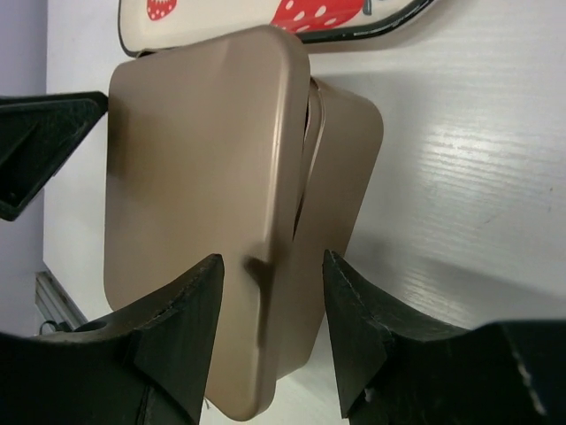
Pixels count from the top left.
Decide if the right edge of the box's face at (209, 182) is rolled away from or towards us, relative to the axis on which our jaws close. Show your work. Normal (right, down, forward): (-0.69, 0.04, -0.72)
Line between the fingertips: (1.00, -0.01, -0.01)
Result: towards
